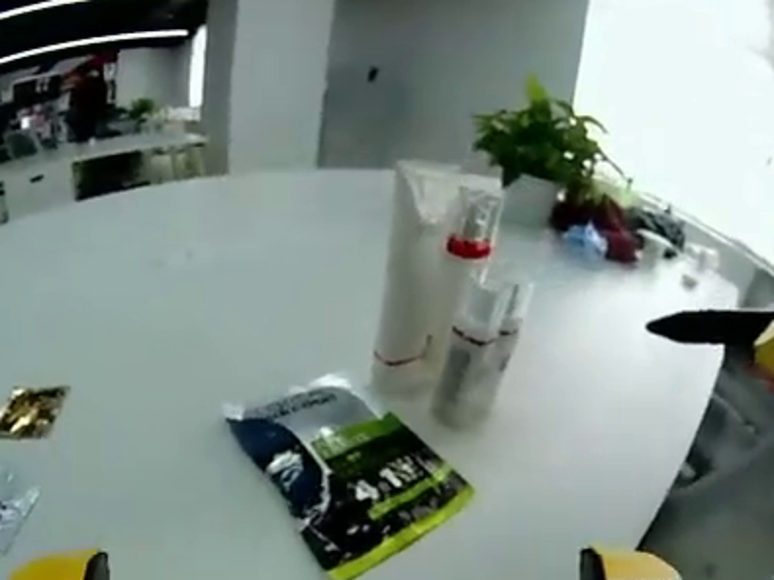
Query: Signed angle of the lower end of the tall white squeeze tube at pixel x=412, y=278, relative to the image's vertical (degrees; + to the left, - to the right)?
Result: 9
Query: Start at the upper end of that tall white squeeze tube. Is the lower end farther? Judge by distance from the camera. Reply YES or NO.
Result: YES
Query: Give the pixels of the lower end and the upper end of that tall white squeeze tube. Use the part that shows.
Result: x=393, y=392 and x=428, y=164
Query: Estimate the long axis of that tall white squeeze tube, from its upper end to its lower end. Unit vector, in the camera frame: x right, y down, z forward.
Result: [-0.12, 0.91, 0.40]
